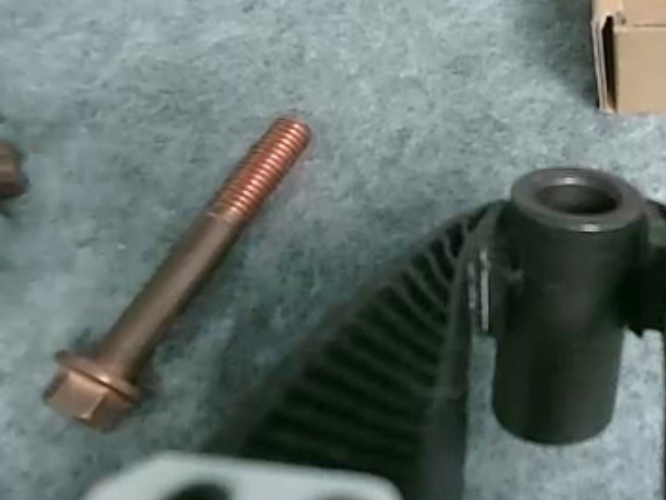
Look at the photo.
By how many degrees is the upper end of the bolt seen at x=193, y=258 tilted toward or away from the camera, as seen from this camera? 13 degrees away from the camera
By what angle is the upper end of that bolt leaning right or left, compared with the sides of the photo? 37 degrees right
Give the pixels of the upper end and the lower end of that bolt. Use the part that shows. x=298, y=119 and x=73, y=418
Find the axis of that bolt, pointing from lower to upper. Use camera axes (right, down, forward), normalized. (0.50, -0.82, 0.29)
